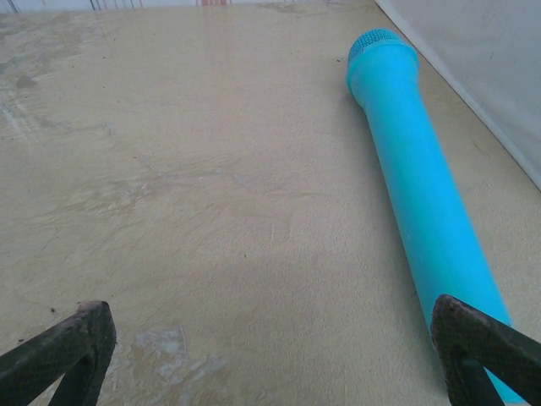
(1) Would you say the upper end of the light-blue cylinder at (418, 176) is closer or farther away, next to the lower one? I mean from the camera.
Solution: Farther away.
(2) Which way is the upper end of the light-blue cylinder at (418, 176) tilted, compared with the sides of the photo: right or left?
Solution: Left.
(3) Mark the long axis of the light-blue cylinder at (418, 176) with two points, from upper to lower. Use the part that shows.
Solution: (369, 31) and (469, 330)
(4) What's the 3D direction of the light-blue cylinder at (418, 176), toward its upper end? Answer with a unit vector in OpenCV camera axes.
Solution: x=-0.02, y=-0.85, z=0.53
